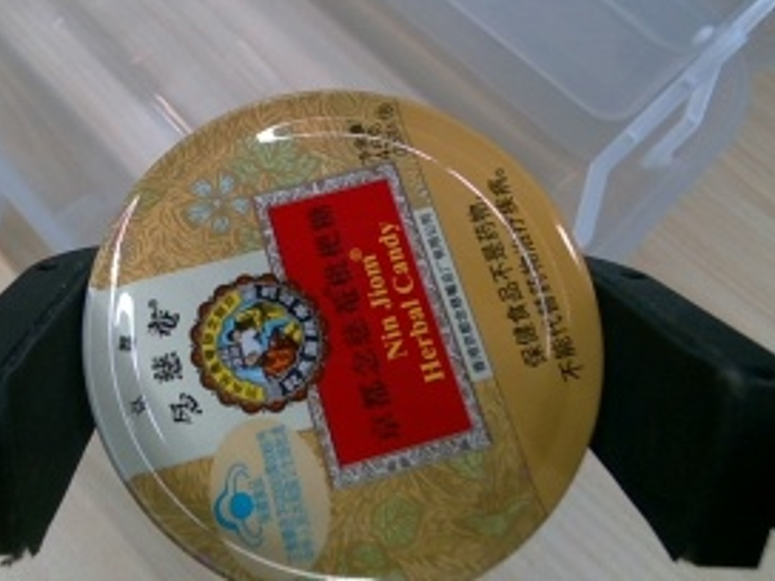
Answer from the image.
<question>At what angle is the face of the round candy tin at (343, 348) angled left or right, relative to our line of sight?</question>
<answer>right by 7 degrees</answer>
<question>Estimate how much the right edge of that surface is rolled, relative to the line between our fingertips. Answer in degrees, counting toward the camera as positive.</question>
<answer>0</answer>
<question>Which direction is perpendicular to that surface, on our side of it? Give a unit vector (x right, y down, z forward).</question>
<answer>[0.19, -0.20, -0.96]</answer>
